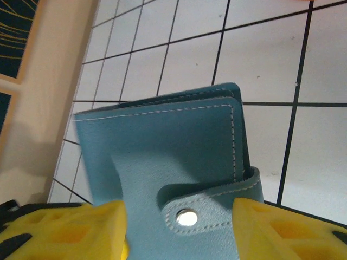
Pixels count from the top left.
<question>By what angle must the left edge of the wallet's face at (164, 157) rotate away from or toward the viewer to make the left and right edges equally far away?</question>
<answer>Turn it 9° toward the viewer.</answer>
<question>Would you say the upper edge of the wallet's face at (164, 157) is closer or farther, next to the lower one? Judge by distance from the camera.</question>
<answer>Closer.</answer>
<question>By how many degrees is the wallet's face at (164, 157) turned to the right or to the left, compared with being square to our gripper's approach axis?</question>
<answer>6° left.</answer>
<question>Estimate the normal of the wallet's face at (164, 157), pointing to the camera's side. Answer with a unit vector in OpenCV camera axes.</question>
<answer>x=-0.10, y=0.18, z=-0.98</answer>
